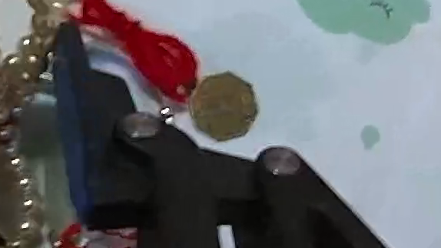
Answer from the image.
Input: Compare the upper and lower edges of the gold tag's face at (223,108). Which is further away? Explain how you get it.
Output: Normal (right, down, forward): x=0.20, y=-0.28, z=-0.94
Result: The upper edge.
